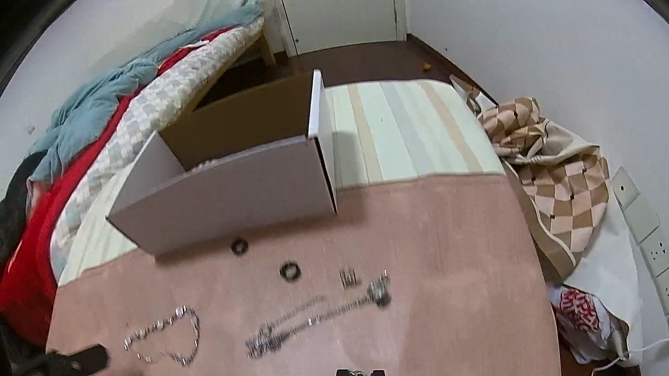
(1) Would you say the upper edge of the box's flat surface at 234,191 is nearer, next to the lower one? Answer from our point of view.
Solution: yes
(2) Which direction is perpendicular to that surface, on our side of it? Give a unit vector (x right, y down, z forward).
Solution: x=0.05, y=0.69, z=-0.72
